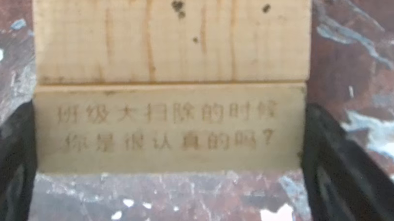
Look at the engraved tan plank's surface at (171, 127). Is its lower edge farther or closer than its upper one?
farther
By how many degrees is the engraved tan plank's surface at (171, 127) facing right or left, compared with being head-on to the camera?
right by 1°
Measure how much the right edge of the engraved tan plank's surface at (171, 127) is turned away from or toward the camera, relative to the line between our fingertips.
toward by 1°
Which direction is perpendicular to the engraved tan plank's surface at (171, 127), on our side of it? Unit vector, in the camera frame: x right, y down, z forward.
[0.08, 0.54, -0.84]
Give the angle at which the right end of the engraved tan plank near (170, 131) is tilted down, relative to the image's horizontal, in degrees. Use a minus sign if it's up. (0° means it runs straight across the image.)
-1
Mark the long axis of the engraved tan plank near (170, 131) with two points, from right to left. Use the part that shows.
(313, 128) and (28, 133)
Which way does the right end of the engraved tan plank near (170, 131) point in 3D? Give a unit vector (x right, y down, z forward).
[1.00, -0.03, 0.08]
